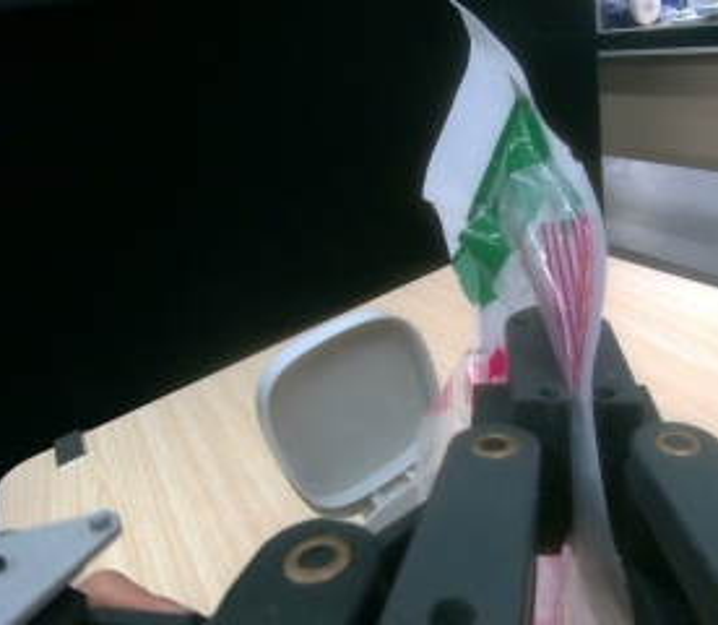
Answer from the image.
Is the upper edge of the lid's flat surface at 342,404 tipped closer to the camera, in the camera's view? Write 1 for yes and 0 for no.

1

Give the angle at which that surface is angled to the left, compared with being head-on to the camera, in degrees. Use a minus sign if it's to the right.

-32

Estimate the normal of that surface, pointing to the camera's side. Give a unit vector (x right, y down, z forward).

[0.50, 0.29, -0.82]

